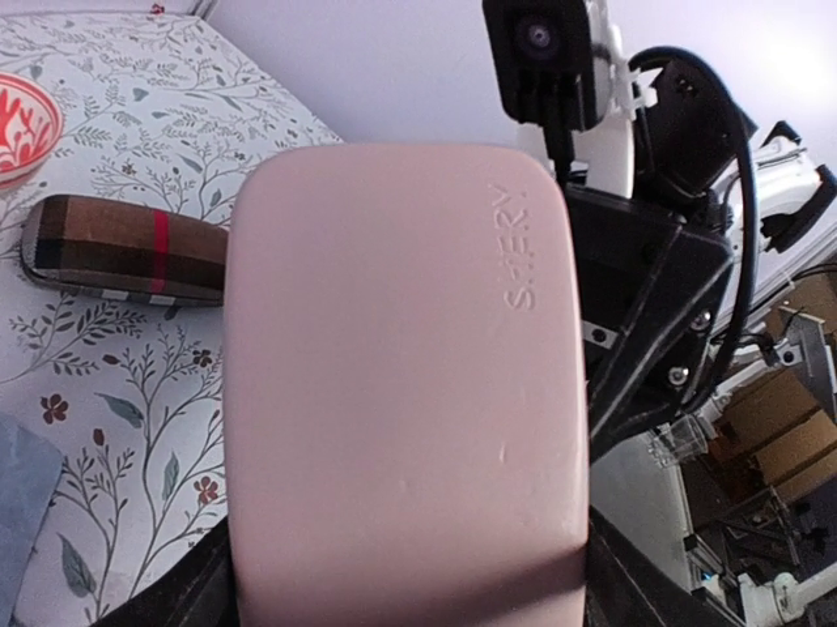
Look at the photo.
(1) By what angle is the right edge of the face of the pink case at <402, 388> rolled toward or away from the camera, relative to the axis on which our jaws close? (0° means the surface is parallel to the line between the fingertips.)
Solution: 4 deg away from the camera
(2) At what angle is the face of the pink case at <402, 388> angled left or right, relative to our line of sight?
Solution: 2 deg right
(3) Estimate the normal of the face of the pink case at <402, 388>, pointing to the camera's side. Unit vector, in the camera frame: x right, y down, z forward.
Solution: x=0.08, y=-0.19, z=-0.98
